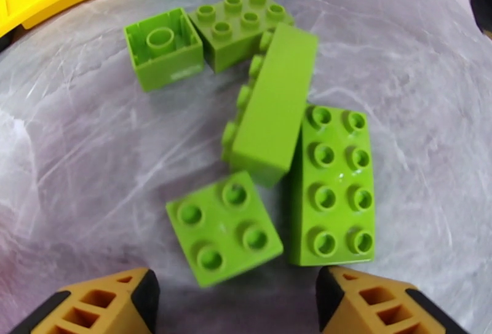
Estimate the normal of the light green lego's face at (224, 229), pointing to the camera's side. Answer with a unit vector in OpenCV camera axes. [0.05, -0.27, -0.96]
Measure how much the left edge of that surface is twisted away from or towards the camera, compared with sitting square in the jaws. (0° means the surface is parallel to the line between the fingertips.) 1° towards
